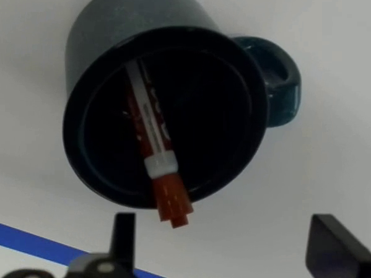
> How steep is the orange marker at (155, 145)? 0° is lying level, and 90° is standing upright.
47 degrees.
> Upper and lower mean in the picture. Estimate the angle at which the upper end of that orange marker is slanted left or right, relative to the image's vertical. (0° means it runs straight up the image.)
Left by 17 degrees.
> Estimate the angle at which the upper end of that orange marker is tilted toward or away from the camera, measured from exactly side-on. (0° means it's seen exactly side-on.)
Away by 11 degrees.
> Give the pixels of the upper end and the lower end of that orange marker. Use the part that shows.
(130, 61) and (180, 226)
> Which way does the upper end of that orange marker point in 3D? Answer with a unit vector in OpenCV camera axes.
(-0.30, -0.94, 0.17)
